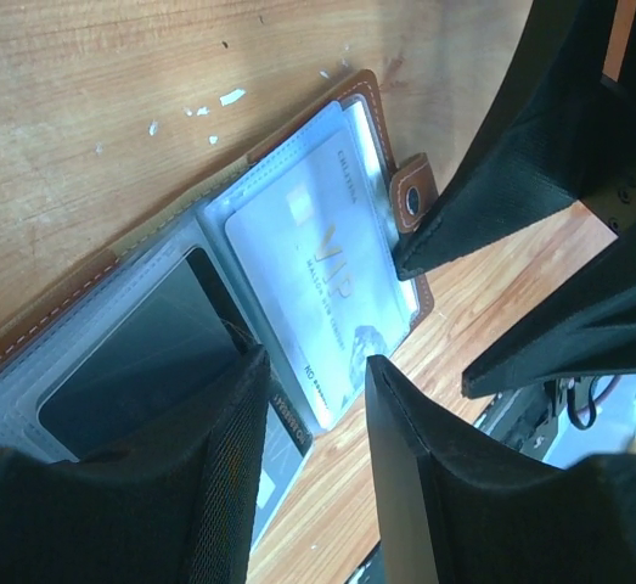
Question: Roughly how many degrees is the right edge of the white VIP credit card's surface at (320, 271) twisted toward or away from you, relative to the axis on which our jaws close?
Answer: away by 47 degrees

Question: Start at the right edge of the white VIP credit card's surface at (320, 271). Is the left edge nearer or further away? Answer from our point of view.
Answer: nearer

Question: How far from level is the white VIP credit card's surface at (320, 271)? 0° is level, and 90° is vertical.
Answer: 2 degrees

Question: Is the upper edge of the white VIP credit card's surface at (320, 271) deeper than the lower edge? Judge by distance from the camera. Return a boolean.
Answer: false

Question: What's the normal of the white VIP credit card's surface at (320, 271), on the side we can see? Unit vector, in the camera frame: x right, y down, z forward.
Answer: (0.72, 0.20, -0.66)

